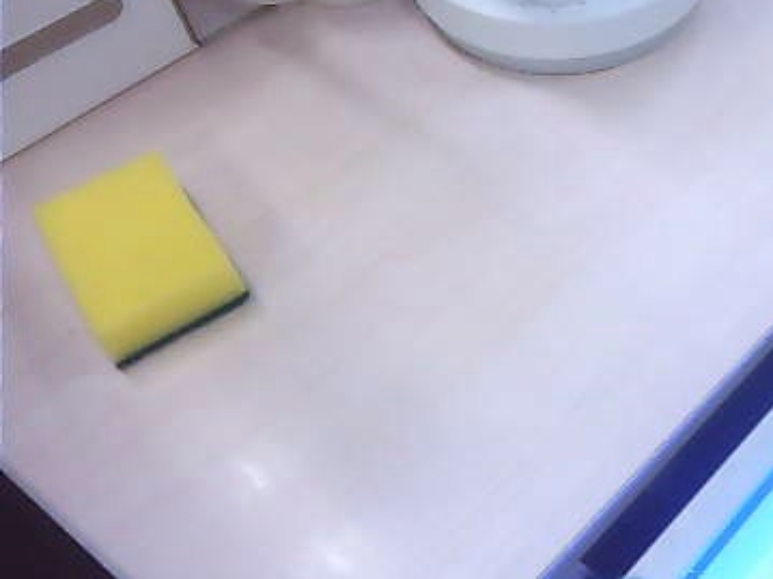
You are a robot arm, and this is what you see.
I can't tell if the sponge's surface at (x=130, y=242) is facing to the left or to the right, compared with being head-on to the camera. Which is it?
left

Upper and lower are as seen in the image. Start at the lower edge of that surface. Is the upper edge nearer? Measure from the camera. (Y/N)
N

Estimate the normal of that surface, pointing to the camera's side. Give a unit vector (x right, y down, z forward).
x=-0.21, y=-0.54, z=-0.81

